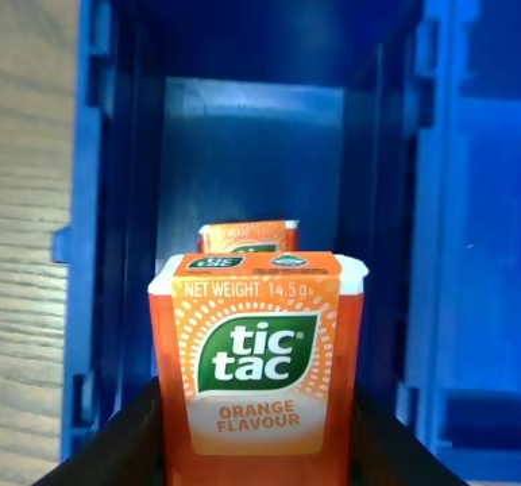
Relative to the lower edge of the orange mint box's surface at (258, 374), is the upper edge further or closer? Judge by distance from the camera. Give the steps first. Normal (right, down, forward): (0.04, 0.21, -0.98)
Result: closer
